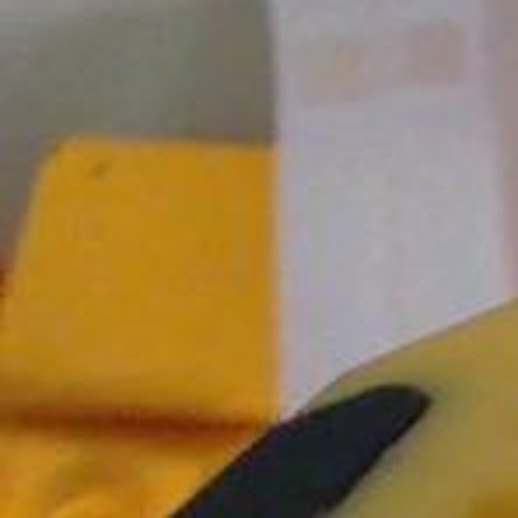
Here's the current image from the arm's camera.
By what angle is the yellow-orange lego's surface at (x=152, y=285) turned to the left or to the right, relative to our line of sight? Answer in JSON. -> {"direction": "left", "degrees": 23}
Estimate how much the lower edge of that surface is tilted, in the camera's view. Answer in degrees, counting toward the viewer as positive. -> -2
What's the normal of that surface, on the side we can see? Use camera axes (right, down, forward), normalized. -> (-0.35, 0.02, -0.94)
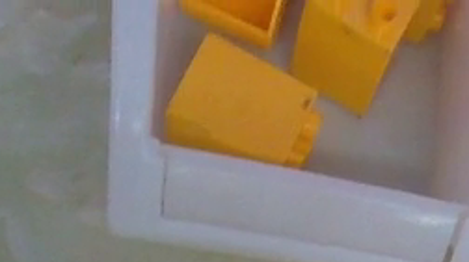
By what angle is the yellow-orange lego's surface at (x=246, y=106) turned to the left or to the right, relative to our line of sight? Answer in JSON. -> {"direction": "right", "degrees": 7}
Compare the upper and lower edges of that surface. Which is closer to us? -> the lower edge
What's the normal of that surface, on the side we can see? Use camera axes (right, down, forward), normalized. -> (0.08, -0.50, -0.86)
